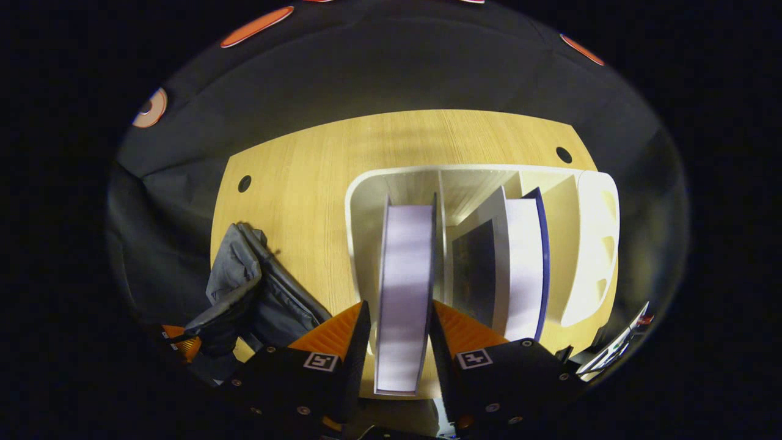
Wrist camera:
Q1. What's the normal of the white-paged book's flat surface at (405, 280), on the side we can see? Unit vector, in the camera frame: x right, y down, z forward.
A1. (-0.10, -0.33, -0.94)

